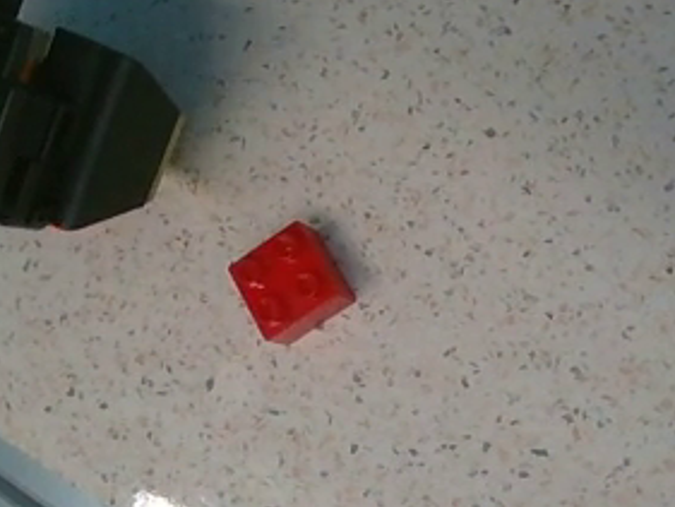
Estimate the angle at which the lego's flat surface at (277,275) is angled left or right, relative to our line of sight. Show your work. Normal (right, down, forward): (-0.29, -0.15, -0.95)
Result: Left by 21°
